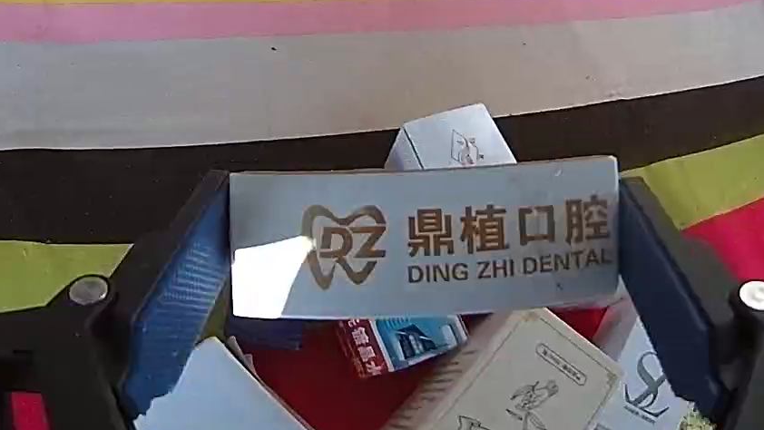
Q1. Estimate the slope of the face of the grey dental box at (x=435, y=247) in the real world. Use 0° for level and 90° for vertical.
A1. 27°

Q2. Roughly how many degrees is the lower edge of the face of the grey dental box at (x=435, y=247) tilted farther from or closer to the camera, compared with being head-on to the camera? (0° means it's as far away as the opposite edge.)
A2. 4° farther

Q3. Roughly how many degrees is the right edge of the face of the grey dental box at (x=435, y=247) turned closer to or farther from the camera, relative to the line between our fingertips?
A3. 1° closer

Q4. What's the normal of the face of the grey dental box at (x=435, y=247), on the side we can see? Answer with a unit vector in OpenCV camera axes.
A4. x=-0.07, y=0.01, z=-1.00

